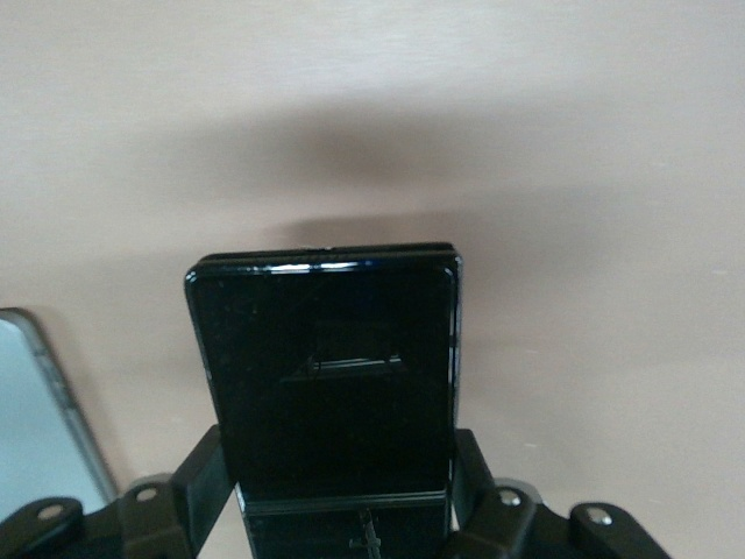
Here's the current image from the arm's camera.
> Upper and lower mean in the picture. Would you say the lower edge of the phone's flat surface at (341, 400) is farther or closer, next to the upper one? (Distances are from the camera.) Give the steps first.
Normal (right, down, forward): [0.02, 0.35, -0.94]
Result: farther
